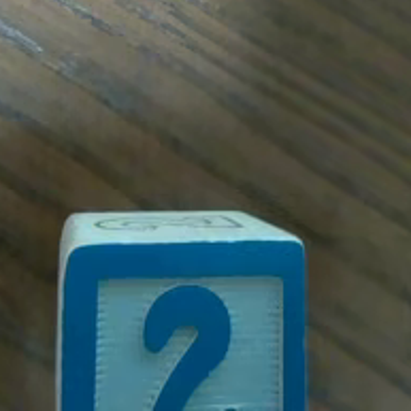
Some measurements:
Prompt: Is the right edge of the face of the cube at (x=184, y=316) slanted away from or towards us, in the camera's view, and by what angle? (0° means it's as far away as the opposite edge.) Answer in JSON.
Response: {"direction": "away", "degrees": 11}

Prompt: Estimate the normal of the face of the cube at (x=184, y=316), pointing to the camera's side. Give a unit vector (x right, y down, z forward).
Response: (0.21, 0.06, -0.98)

